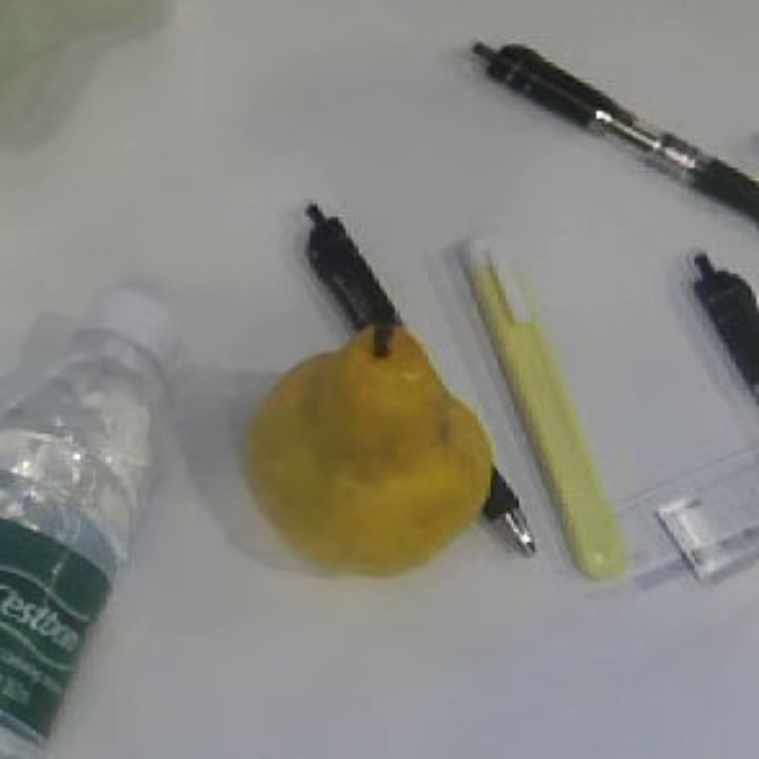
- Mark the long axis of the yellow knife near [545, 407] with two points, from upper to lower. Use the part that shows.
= [478, 240] and [614, 578]
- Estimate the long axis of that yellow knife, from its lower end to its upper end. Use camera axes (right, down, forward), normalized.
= x=-0.33, y=-0.91, z=0.25
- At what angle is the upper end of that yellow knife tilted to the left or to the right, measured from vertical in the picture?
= 22° left
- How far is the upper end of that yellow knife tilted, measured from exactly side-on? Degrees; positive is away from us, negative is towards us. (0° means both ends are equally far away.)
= 11
